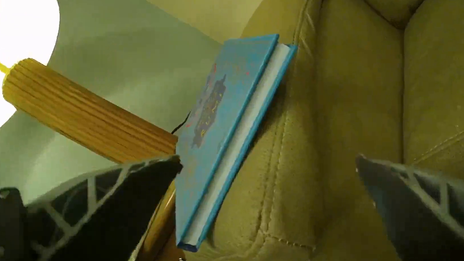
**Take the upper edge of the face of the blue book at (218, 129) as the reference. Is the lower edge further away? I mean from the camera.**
No.

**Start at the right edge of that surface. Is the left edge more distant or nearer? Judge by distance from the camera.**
More distant.

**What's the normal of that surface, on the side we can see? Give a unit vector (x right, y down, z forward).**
[-0.88, -0.35, -0.31]

